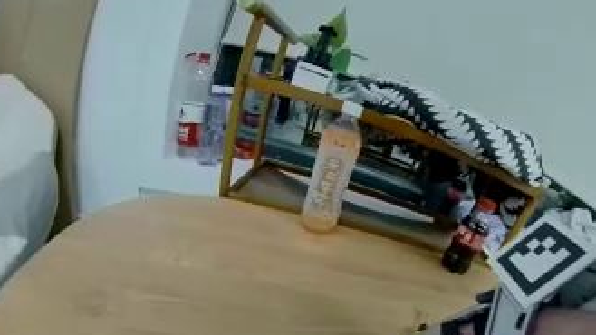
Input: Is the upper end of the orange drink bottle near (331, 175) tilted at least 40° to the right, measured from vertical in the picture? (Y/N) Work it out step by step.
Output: Ends: upper (349, 116); lower (316, 231)
Result: N
